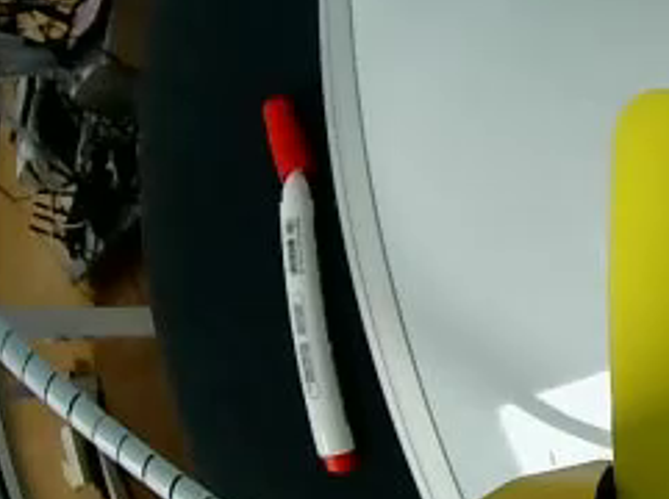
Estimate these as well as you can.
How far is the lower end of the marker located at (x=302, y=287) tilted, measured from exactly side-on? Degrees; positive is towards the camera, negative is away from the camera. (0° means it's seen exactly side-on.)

8

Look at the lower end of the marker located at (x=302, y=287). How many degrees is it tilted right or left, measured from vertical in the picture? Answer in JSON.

{"direction": "right", "degrees": 8}

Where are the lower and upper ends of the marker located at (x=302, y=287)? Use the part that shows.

(x=342, y=473) and (x=292, y=97)

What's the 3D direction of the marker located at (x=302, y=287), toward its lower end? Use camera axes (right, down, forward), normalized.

[0.12, 0.98, -0.19]

